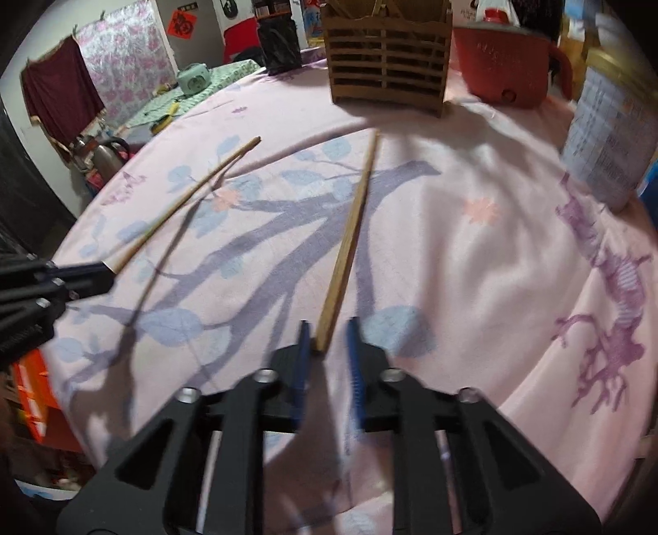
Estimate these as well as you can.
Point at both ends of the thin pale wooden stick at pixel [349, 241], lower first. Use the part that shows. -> [319, 352] and [377, 130]
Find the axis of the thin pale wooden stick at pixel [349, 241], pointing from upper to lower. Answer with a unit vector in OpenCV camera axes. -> (-0.25, 0.84, -0.49)
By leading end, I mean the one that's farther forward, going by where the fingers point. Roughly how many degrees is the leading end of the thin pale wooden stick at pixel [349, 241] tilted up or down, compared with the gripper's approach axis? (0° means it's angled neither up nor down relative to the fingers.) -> up by 44 deg
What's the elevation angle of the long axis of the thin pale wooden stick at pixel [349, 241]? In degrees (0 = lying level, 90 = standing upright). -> 0 deg
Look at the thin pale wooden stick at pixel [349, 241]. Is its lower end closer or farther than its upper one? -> closer
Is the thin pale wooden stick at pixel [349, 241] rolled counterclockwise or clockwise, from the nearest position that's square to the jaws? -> clockwise
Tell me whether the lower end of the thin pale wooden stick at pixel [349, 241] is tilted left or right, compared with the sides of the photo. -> left
